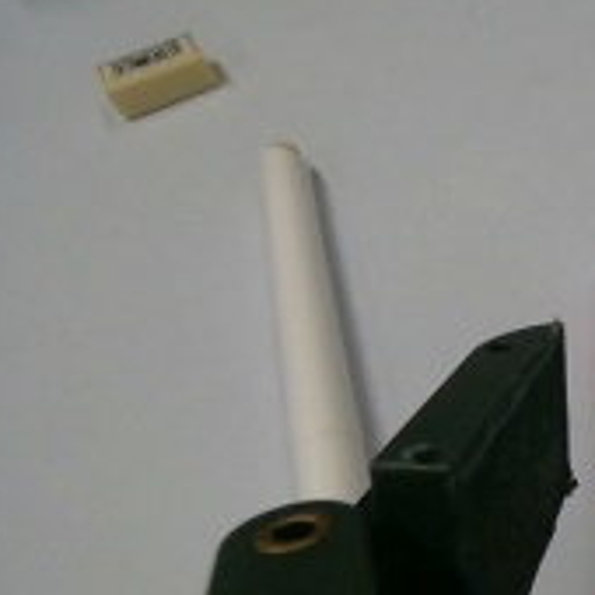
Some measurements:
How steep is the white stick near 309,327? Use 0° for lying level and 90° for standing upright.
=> 0°
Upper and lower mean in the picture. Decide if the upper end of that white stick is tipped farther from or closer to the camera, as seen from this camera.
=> Farther from the camera
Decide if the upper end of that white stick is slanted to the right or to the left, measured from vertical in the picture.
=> To the left
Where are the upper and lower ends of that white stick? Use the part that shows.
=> 281,145 and 337,505
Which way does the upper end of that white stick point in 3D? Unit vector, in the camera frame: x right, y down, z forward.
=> x=-0.08, y=-0.62, z=0.78
